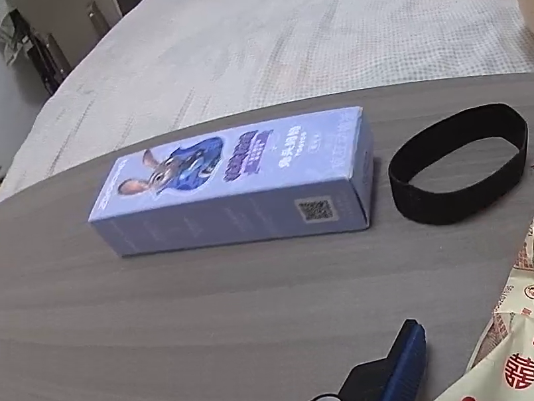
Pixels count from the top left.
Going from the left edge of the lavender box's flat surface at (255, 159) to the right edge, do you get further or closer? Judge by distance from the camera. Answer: closer
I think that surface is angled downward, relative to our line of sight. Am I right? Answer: no
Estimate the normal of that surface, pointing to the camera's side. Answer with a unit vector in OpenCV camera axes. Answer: [-0.40, -0.62, -0.67]
